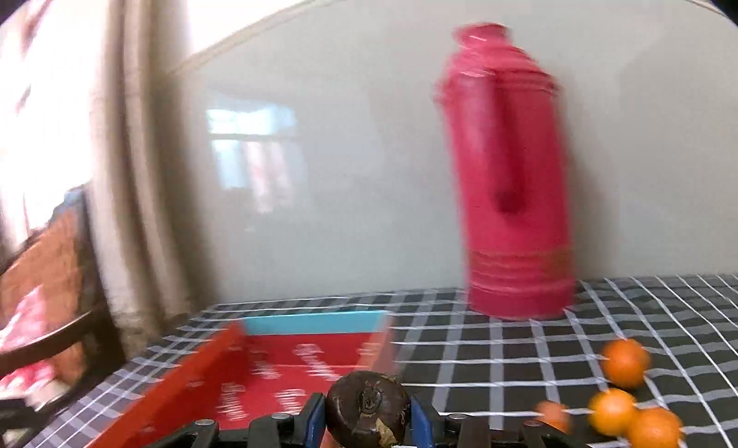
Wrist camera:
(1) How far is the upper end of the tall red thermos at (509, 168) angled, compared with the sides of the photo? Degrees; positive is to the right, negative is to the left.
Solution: -7
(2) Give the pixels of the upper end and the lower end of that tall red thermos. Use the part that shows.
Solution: (480, 22) and (517, 319)
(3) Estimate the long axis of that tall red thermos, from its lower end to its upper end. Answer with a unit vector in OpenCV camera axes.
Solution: [-0.18, -0.97, -0.15]
